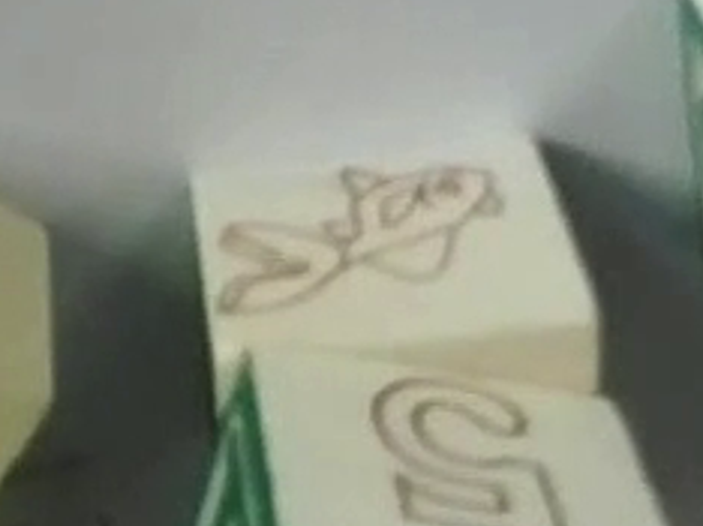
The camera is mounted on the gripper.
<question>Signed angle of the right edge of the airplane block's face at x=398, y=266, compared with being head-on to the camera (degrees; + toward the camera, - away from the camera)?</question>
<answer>5</answer>
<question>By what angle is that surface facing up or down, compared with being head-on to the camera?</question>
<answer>58 degrees up.</answer>
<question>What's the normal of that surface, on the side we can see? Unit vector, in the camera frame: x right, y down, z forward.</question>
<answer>[-0.05, -0.85, -0.52]</answer>
